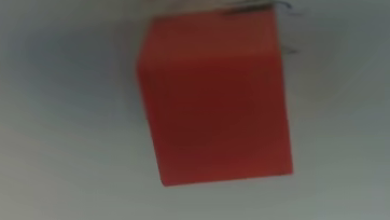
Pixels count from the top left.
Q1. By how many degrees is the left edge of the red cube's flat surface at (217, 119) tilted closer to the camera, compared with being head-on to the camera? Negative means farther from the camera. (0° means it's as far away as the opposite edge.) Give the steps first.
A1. Normal (right, down, forward): [-0.07, 0.47, -0.88]
Result: -2

